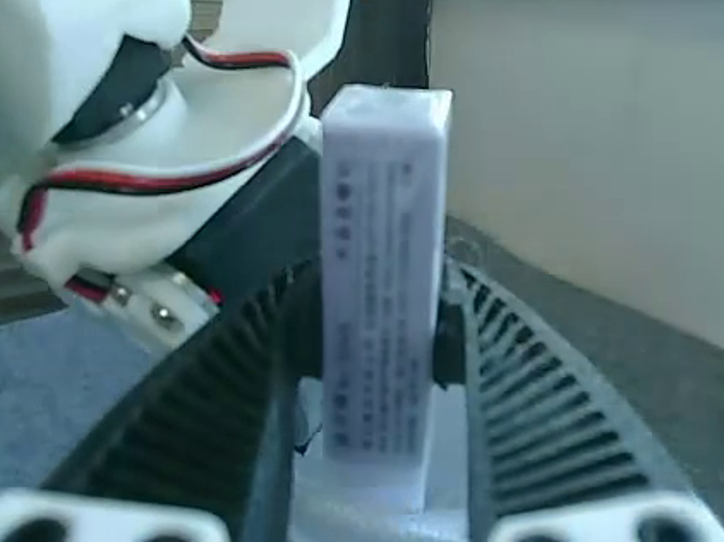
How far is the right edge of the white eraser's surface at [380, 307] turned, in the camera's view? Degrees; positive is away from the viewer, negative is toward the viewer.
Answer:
-7
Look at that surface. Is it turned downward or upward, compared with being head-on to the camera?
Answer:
Down
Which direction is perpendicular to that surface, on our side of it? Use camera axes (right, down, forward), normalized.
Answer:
x=-0.12, y=0.57, z=-0.82
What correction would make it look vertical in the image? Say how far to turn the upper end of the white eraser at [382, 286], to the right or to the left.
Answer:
Turn it left by 1°
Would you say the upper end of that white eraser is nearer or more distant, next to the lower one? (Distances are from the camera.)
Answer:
Nearer
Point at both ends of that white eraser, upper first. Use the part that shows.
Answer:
[386, 87] and [377, 510]
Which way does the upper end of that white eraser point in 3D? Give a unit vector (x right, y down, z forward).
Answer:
x=0.00, y=-0.82, z=-0.57
